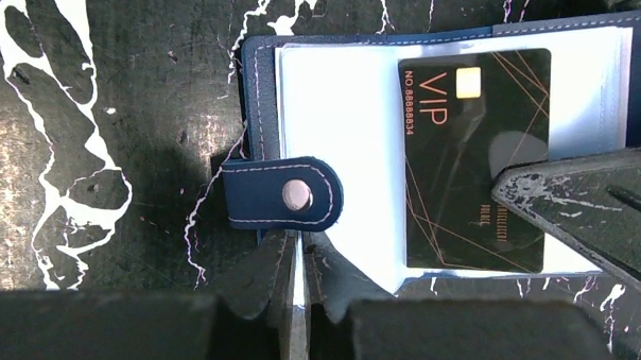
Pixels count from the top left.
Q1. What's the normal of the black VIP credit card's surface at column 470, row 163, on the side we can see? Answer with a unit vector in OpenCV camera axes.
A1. [-0.17, 0.20, -0.96]

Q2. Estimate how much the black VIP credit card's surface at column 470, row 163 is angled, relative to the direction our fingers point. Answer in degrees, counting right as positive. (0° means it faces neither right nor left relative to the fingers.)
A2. -16

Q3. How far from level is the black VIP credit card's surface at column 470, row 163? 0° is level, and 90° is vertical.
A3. 35 degrees

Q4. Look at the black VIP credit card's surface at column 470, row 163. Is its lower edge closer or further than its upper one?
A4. further

